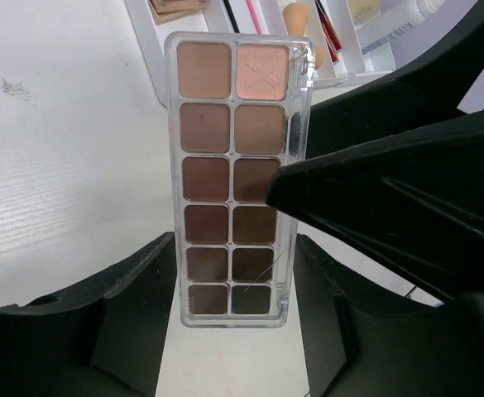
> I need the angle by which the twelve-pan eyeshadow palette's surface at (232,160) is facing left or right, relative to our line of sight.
0 degrees.
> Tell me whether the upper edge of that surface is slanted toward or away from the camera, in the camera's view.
Toward.
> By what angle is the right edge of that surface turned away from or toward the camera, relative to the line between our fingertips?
3 degrees away.
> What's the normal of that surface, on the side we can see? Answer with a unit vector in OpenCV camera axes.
x=0.02, y=0.36, z=-0.93
